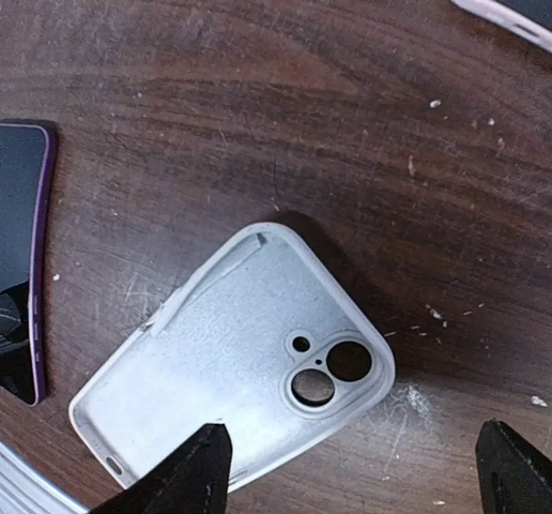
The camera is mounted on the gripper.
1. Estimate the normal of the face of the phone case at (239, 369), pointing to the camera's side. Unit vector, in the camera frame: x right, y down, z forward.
(-0.25, 0.11, -0.96)
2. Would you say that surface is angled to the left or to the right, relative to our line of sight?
to the left
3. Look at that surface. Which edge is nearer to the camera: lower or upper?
the upper edge
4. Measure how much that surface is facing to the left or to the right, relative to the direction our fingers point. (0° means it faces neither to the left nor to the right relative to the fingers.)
to the left by 3 degrees
